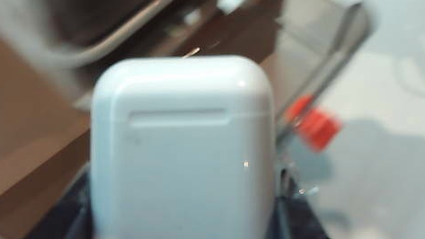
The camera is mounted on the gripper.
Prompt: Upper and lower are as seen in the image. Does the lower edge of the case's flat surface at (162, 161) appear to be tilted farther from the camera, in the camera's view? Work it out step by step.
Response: Normal (right, down, forward): [-0.04, 0.13, -0.99]
Result: Yes.

